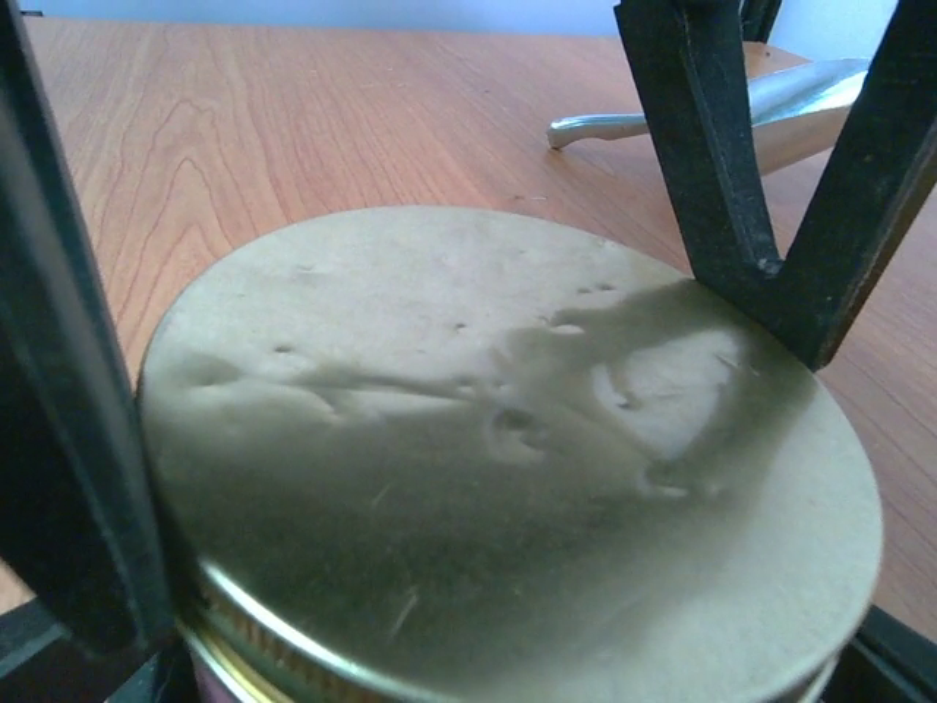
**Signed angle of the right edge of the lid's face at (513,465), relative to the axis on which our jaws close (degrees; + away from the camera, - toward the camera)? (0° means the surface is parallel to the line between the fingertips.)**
10

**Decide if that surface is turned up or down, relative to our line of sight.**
up

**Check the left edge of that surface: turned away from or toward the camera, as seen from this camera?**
toward the camera

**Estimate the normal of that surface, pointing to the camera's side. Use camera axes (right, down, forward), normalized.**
(0.17, -0.75, -0.64)

